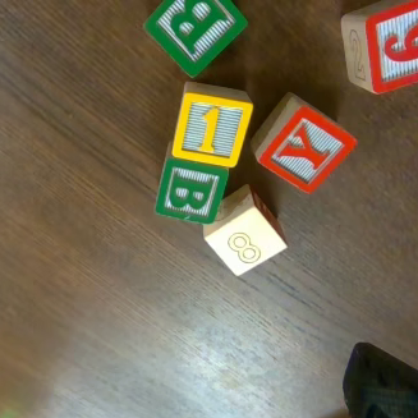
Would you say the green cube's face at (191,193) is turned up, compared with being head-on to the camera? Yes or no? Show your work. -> Normal (right, down, forward): x=0.00, y=0.43, z=-0.90
Result: No
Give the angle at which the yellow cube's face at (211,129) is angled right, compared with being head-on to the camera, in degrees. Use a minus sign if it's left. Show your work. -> Normal (right, down, forward): x=0.05, y=0.42, z=-0.91
Result: 3
